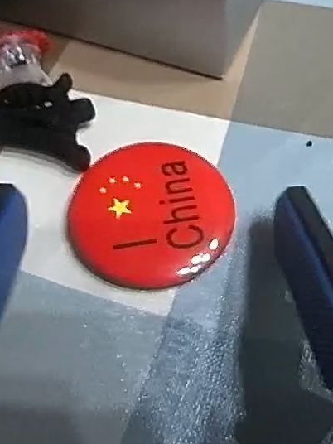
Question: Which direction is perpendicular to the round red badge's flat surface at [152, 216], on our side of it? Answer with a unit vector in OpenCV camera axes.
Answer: x=-0.05, y=-0.41, z=-0.91

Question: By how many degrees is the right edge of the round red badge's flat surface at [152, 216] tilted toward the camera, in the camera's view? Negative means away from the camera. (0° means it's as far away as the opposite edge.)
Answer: 4

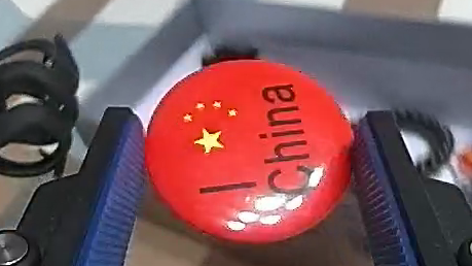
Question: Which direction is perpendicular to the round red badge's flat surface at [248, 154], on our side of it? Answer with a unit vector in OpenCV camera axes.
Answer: x=0.05, y=-0.47, z=-0.88

